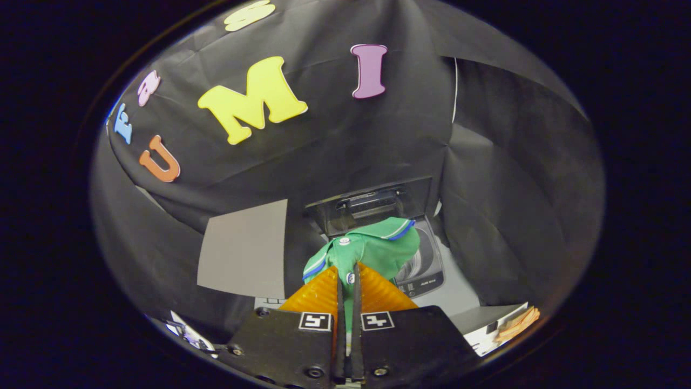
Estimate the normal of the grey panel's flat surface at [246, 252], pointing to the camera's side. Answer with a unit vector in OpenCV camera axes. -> [-0.21, -0.61, -0.76]
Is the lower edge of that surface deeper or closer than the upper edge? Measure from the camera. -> closer
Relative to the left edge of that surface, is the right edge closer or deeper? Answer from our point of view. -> closer
